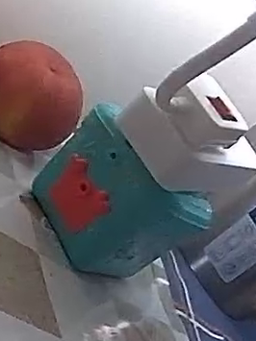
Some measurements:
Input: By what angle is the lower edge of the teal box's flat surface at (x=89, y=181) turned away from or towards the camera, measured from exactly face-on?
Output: Towards the camera by 7°.
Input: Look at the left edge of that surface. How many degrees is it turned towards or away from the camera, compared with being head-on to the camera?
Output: Away from the camera by 38°.
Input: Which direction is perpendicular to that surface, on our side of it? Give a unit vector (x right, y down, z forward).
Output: x=-0.56, y=-0.12, z=-0.82
